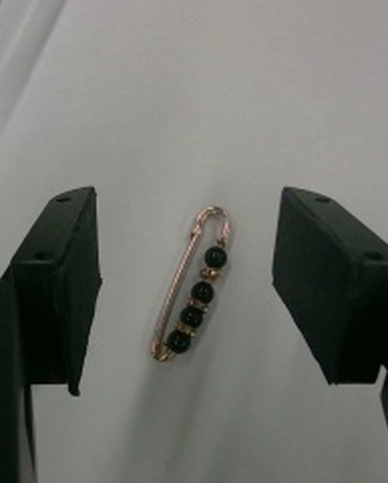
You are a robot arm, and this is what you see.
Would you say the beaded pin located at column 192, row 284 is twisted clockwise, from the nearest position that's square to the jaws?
Yep.
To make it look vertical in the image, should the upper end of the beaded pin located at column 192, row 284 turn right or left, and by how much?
Turn it 20 degrees left.
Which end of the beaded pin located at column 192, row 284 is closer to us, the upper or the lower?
Lower.
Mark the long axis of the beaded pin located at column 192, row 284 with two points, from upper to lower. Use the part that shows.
column 220, row 208 and column 164, row 362
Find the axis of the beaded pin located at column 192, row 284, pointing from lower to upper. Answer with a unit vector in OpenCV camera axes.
[0.33, -0.88, 0.35]
